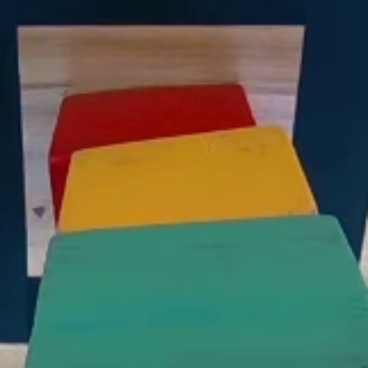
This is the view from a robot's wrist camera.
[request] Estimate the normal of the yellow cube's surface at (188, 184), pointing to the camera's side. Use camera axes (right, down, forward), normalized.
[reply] x=-0.11, y=-0.90, z=-0.43
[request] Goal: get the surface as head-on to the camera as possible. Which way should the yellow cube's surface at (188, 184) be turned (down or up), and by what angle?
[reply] turn it down by 64 deg
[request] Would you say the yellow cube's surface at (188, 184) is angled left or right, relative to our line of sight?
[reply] left
